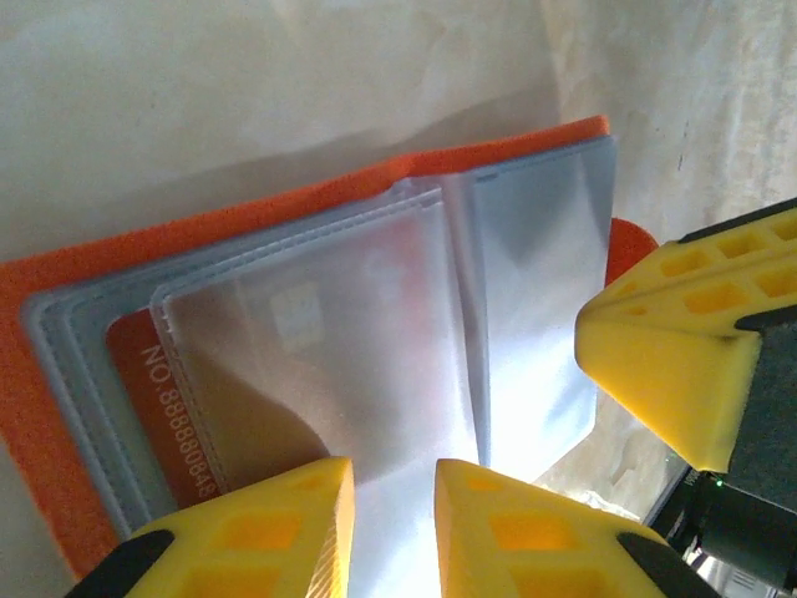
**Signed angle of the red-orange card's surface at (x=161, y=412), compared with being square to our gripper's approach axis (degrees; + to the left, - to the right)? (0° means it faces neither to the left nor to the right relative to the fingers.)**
-32

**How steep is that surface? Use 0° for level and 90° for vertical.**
11 degrees

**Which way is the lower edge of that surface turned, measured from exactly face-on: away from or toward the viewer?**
away

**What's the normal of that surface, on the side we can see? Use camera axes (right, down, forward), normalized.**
[0.54, 0.23, -0.81]

